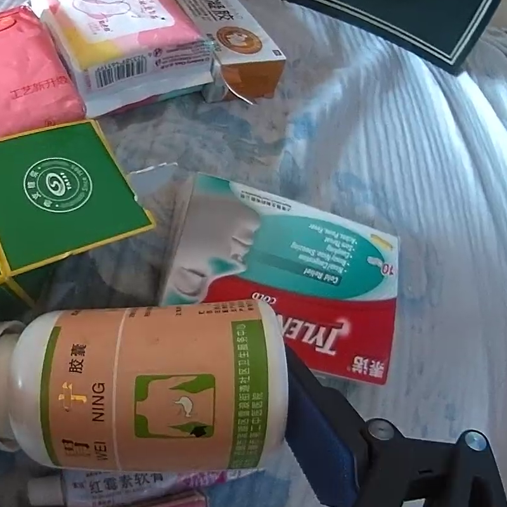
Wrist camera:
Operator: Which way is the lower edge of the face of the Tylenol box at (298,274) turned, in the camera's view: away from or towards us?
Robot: Towards us.
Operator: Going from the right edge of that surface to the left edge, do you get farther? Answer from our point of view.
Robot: No.
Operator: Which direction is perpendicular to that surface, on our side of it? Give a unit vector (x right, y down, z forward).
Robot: x=0.30, y=-0.37, z=-0.88
